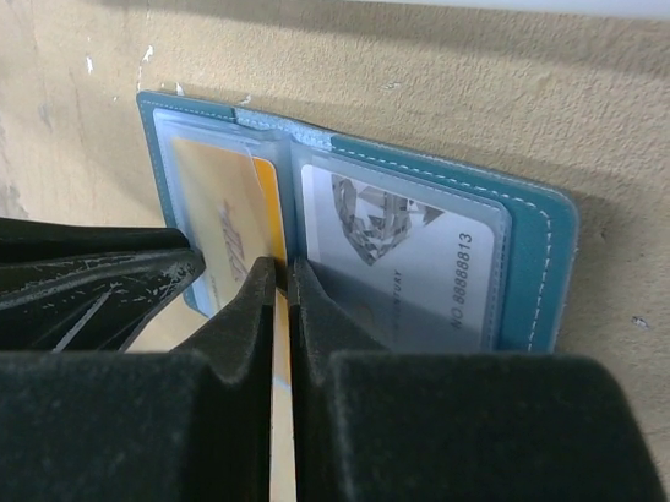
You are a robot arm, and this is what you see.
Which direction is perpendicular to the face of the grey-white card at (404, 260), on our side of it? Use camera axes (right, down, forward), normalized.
(-0.63, 0.41, -0.65)

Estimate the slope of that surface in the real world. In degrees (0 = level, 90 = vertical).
1 deg.

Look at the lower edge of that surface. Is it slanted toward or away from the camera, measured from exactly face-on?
Away.

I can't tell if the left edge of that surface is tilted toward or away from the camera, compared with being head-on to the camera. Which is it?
Away.

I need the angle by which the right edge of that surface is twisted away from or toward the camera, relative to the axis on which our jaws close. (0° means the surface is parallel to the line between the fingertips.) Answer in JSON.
{"direction": "toward", "degrees": 44}

